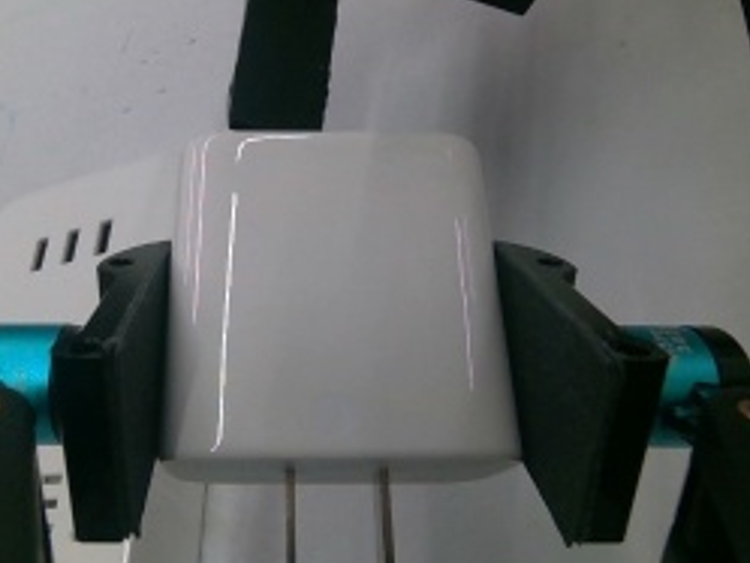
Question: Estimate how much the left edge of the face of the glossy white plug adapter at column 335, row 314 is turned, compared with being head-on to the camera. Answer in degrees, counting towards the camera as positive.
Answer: 7

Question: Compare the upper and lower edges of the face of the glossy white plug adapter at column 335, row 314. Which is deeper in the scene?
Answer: the upper edge

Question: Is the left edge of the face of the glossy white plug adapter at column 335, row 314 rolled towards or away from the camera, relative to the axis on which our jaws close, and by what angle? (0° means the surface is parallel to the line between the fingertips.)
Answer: 1 degree towards the camera

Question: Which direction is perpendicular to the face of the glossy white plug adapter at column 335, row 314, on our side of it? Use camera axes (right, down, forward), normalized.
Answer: [0.16, -0.43, -0.89]

